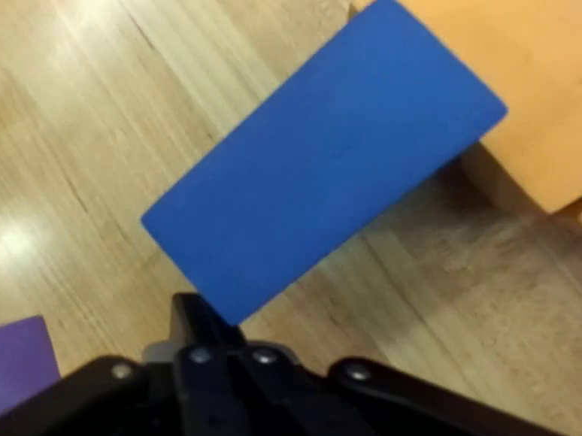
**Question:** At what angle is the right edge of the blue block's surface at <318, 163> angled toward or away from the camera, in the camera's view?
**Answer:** 4° toward

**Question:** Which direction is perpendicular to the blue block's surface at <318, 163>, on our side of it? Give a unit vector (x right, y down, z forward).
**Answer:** [-0.12, 0.12, -0.99]

